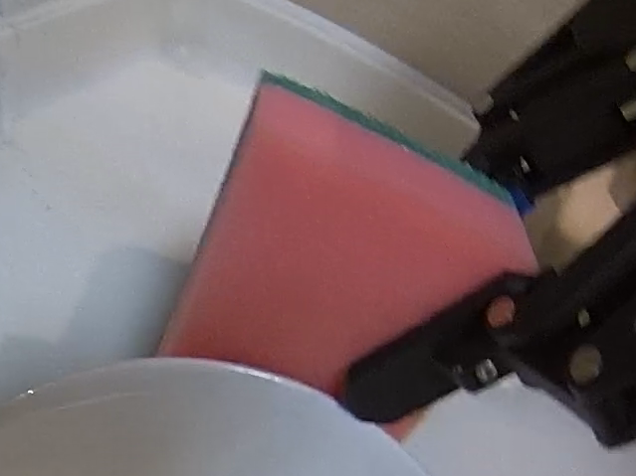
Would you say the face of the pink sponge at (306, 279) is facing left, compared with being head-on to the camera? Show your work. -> Normal (right, down, forward): (-0.26, 0.46, -0.85)
Result: yes
